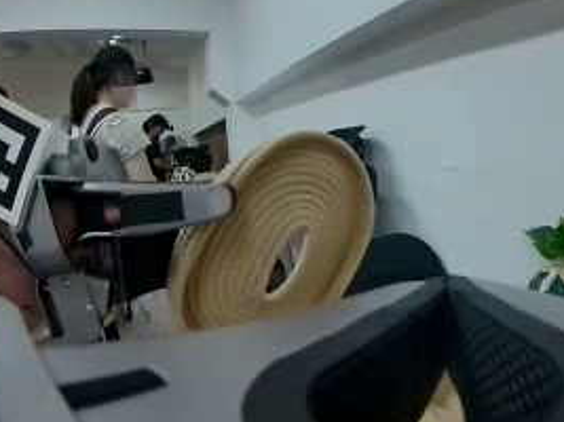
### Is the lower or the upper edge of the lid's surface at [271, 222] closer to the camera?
the upper edge

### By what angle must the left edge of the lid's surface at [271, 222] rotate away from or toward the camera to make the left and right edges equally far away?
turn it away from the camera by 22 degrees

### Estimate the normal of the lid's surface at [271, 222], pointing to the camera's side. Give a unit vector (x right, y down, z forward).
(0.39, 0.25, -0.89)

